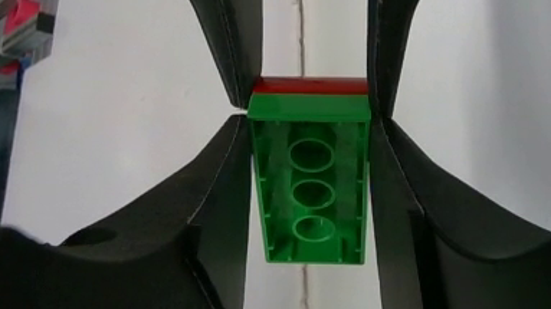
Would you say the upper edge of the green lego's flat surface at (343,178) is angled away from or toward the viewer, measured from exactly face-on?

Toward.

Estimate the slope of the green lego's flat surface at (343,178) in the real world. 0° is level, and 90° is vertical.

60°.

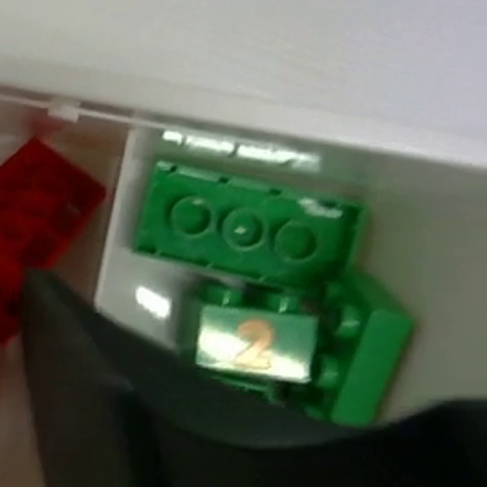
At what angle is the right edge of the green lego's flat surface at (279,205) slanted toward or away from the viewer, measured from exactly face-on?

9° away.

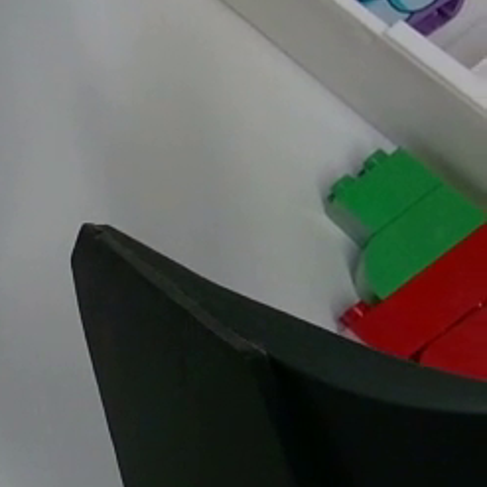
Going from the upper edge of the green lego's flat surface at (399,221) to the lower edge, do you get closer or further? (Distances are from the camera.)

Closer.

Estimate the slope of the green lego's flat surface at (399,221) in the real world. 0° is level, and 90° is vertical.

1°.

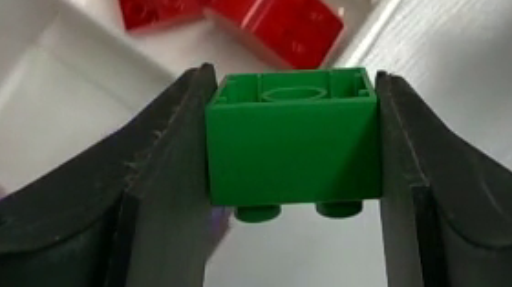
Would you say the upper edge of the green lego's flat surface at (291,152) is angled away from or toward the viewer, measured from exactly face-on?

Toward.

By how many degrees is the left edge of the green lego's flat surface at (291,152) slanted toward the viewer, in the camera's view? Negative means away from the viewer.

-2

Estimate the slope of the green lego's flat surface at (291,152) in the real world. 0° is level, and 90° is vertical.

20°.

